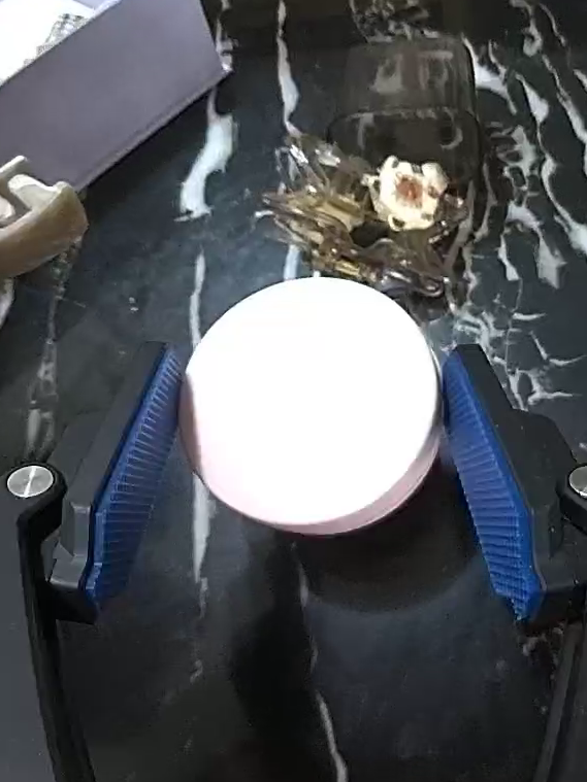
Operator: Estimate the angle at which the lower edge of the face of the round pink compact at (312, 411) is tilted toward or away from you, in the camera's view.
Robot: Toward me by 16 deg.
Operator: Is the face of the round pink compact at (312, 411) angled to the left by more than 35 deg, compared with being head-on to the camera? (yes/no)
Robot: No.
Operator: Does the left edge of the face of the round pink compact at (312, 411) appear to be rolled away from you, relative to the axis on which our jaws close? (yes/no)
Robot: Yes.
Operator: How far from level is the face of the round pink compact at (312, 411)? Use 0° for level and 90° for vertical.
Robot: 6 deg.
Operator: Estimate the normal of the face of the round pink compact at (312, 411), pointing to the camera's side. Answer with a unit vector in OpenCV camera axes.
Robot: [-0.26, -0.30, -0.92]
